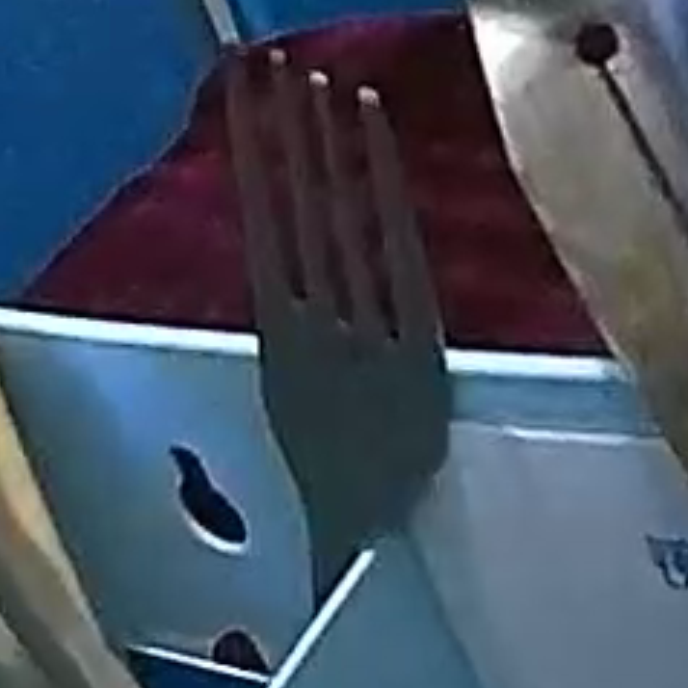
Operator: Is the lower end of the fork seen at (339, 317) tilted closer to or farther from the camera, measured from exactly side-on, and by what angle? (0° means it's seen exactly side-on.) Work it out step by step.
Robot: Ends: lower (397, 587); upper (295, 45)
Axis, upper to lower (right, down, forward): [0.15, 0.86, 0.49]
Result: farther by 30 deg
